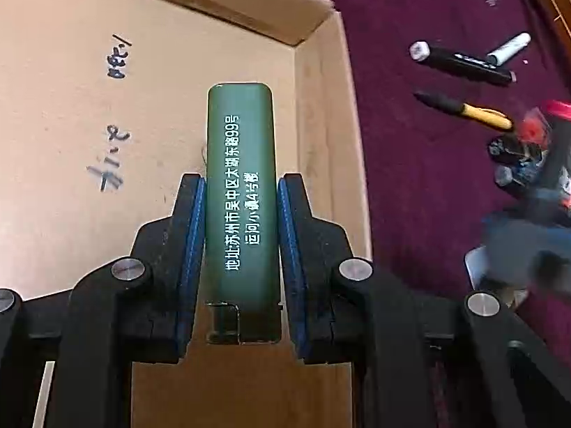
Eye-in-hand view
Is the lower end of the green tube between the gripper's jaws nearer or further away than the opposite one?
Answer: nearer
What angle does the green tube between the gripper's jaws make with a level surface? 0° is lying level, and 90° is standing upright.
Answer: 1°
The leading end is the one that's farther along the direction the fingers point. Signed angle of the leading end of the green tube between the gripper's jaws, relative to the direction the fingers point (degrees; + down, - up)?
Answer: -43
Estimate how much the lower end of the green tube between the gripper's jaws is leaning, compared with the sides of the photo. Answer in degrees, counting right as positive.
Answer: 0
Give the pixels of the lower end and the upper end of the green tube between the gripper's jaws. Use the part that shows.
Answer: x=243, y=343 and x=242, y=83
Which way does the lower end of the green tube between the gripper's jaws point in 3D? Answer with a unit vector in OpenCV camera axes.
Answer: [0.04, 0.97, -0.23]
